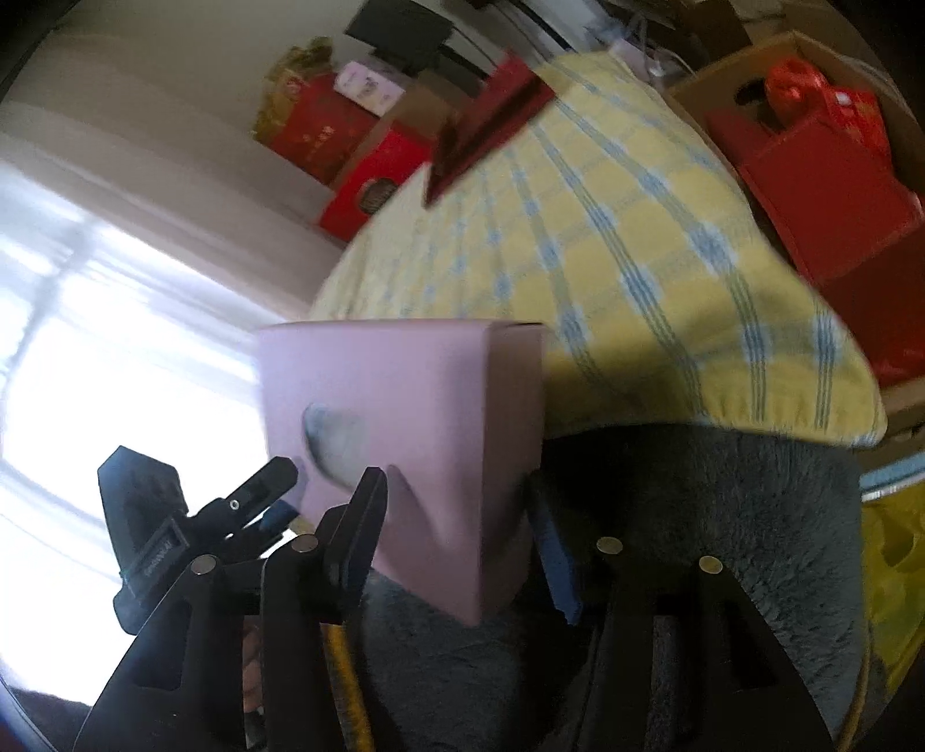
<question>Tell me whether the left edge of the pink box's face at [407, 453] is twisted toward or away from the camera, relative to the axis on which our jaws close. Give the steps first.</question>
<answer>Normal (right, down, forward): (-0.61, 0.08, -0.79)
Line between the fingertips: (1.00, 0.00, 0.03)
Result: Away</answer>
